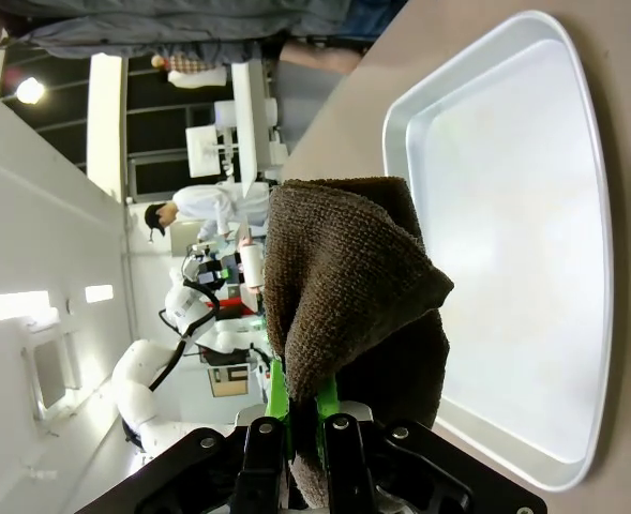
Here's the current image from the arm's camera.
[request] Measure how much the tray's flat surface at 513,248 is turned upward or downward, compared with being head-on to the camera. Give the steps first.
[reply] Normal (right, down, forward): (-0.96, 0.10, -0.26)
Result: 7° downward.
